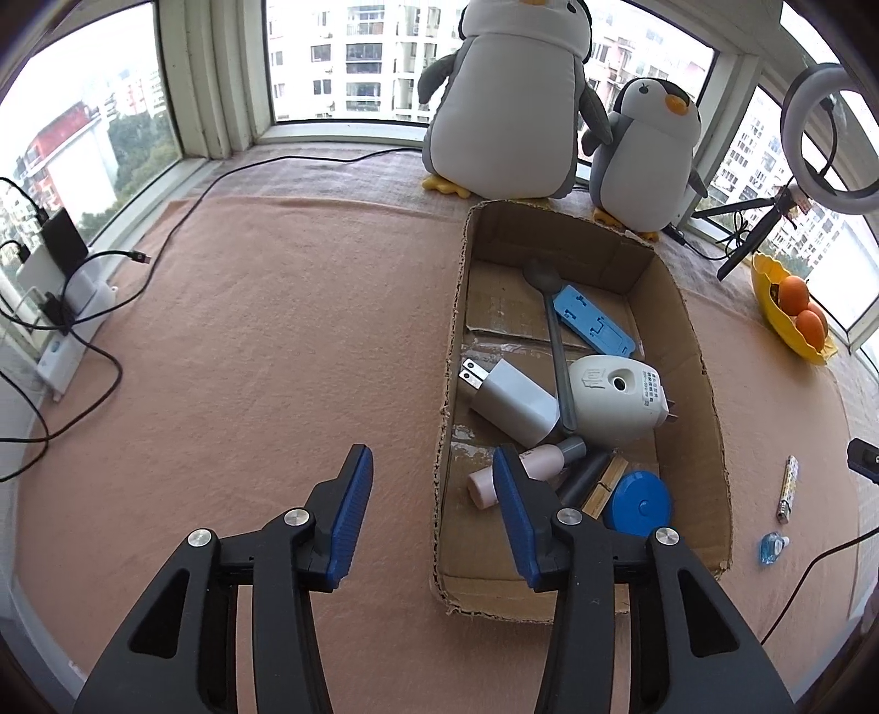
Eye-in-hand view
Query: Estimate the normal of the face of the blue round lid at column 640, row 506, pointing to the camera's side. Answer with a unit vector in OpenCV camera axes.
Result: (0.09, -0.52, -0.85)
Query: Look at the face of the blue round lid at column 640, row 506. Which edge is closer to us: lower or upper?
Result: Lower
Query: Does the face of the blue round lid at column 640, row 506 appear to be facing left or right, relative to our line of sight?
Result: Right
